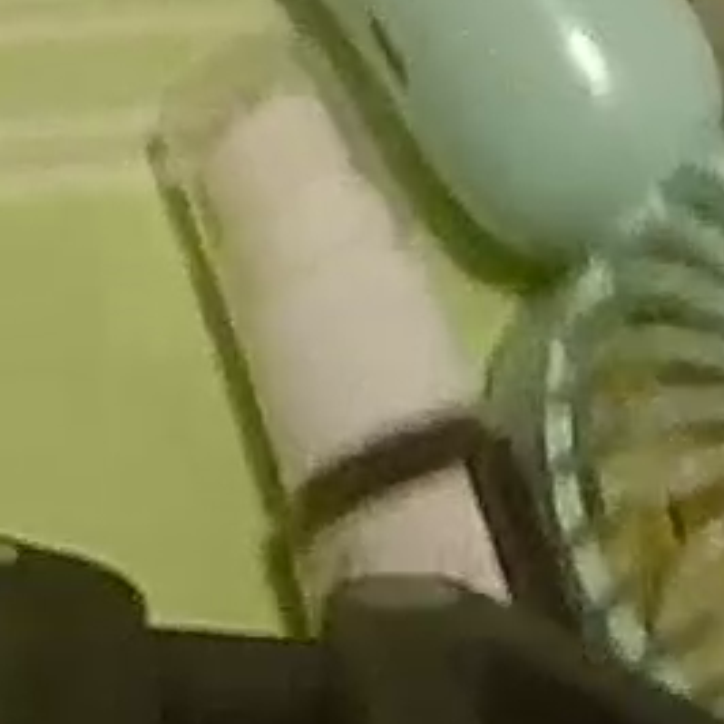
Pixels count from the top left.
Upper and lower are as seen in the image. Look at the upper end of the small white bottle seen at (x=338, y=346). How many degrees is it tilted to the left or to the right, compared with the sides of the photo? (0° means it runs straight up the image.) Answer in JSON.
{"direction": "left", "degrees": 18}
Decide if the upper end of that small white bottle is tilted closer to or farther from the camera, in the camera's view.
Farther.
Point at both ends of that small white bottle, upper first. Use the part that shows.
(x=242, y=64) and (x=424, y=631)
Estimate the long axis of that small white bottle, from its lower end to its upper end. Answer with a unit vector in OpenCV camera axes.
[-0.30, -0.87, 0.40]
